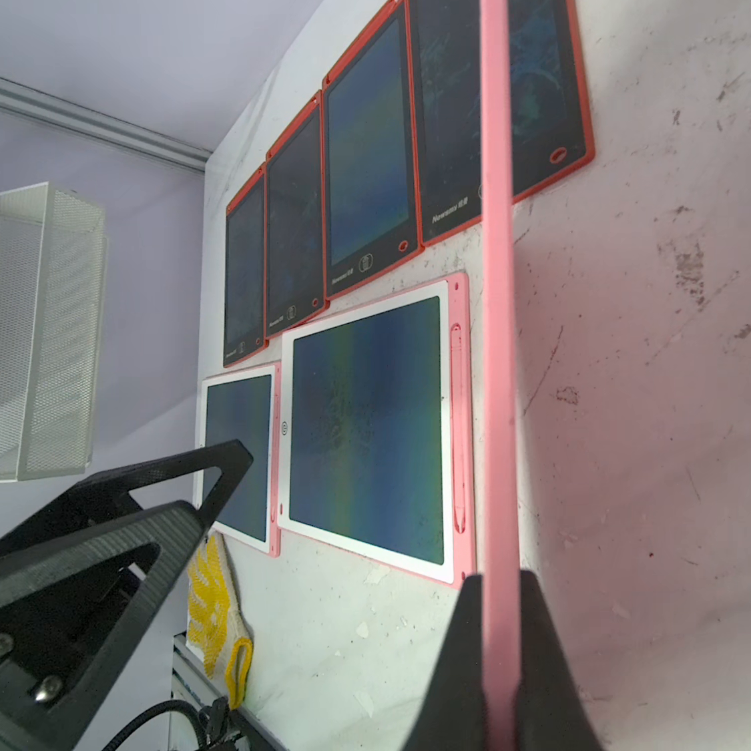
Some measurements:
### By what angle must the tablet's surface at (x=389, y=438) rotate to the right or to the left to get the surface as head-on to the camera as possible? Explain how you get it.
Normal (right, down, forward): [-0.84, -0.03, -0.55]
Result: Turn it right by 55 deg.

